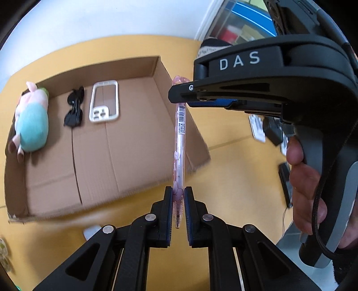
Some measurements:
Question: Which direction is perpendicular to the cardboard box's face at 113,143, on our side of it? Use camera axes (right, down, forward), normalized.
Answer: x=0.31, y=-0.43, z=-0.85

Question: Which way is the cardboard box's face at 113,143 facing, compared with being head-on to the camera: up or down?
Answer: Up

